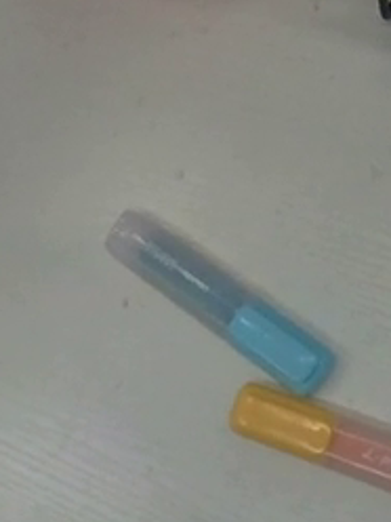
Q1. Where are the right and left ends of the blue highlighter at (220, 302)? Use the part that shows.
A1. (324, 380) and (115, 222)

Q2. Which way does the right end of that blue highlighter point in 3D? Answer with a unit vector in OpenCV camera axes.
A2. (0.70, 0.51, -0.50)

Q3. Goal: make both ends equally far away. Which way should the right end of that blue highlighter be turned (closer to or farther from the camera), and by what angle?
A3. Turn it farther from the camera by 27 degrees

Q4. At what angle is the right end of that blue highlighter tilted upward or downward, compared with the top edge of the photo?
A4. Downward by 37 degrees

